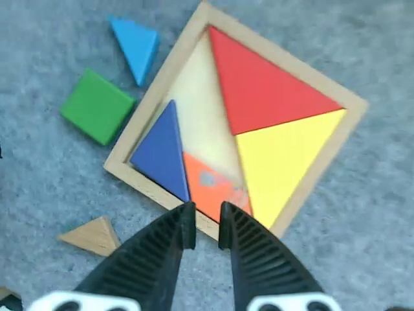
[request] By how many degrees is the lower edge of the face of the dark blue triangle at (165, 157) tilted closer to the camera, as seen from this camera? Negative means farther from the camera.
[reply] -2
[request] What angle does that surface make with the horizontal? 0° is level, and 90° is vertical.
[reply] 1 deg
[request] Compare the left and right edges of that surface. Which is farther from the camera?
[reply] Left
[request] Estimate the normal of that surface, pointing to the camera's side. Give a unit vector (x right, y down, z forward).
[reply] (-0.10, 0.02, -0.99)
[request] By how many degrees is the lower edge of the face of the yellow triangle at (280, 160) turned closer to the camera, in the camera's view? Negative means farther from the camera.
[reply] -3
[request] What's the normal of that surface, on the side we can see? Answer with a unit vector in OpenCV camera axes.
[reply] (-0.07, 0.03, -1.00)
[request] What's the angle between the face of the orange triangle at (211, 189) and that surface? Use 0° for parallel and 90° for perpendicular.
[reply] 1 deg
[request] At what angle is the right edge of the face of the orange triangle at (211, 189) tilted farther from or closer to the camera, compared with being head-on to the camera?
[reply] 4 deg closer
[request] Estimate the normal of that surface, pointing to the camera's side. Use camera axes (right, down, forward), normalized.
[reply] (-0.09, 0.03, -1.00)
